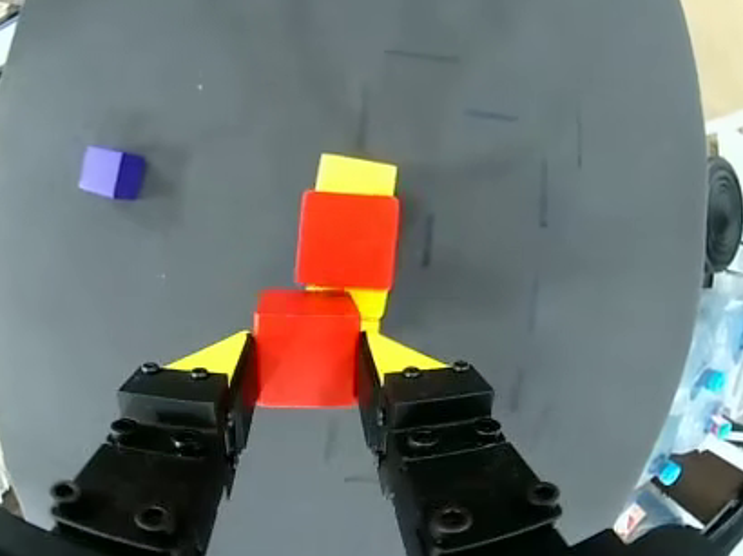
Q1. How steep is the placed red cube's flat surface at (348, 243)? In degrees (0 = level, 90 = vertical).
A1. 0 degrees

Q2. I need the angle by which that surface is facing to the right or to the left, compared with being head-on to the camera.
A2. 2 degrees to the right

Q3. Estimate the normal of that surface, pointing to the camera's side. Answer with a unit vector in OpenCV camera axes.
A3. x=0.09, y=0.16, z=-0.98

